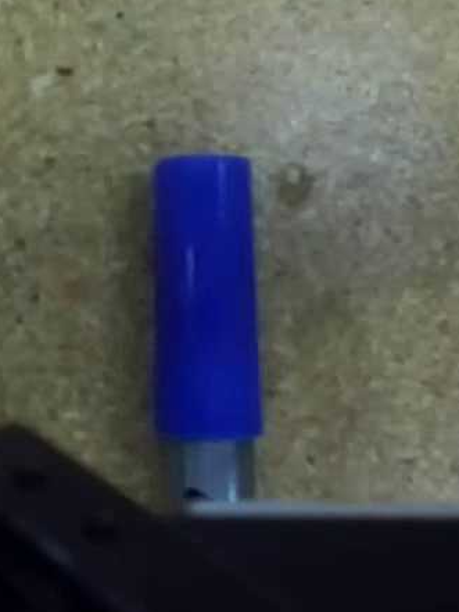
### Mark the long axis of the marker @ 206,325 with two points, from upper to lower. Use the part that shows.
197,155 and 216,506

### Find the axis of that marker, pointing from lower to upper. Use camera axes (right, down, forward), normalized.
(-0.04, -1.00, -0.03)

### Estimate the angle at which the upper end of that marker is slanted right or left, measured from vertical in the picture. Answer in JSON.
{"direction": "left", "degrees": 3}

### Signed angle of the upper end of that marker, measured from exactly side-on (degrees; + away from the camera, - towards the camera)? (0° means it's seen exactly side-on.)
-3

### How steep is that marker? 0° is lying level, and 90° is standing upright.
2 deg

